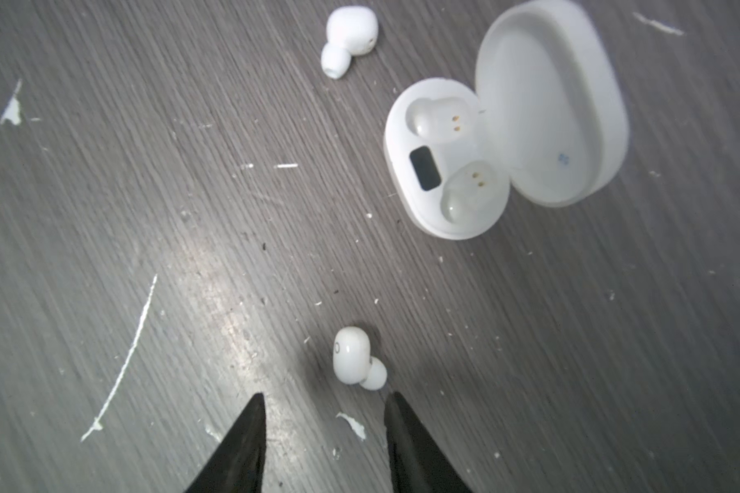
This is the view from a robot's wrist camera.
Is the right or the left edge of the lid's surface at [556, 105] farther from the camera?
The left edge
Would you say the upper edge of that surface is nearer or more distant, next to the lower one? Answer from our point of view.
Nearer
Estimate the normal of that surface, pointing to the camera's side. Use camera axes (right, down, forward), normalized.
[-0.91, 0.38, -0.16]
